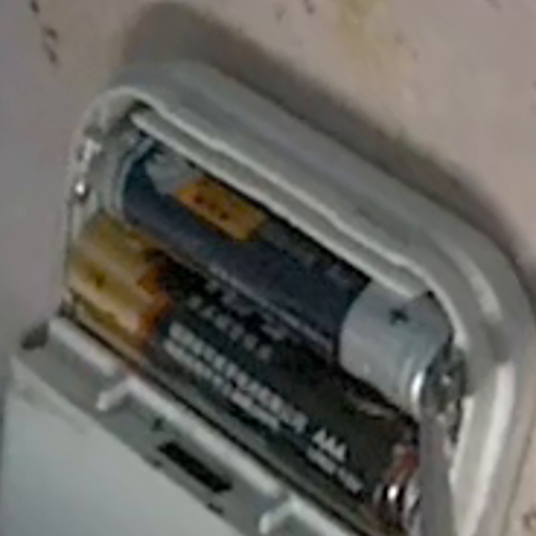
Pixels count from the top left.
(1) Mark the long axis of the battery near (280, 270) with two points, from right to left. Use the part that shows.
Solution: (439, 371) and (117, 166)
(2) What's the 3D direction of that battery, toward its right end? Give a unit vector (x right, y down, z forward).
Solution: (0.69, 0.41, -0.60)
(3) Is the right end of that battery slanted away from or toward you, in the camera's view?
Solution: toward me
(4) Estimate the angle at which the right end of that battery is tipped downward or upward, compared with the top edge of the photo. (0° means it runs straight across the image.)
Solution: 32 deg downward
